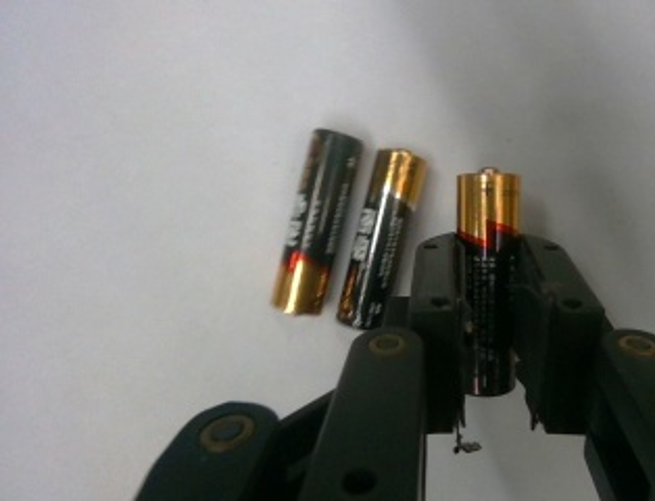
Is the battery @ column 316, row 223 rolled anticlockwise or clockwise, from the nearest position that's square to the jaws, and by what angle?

clockwise by 14°

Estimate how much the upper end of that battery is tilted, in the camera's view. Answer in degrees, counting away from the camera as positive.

-1

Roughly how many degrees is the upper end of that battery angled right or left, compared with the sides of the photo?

right by 13°

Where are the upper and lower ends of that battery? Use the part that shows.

column 338, row 132 and column 294, row 314

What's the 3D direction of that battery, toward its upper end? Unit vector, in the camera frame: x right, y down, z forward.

x=0.22, y=-0.97, z=-0.07

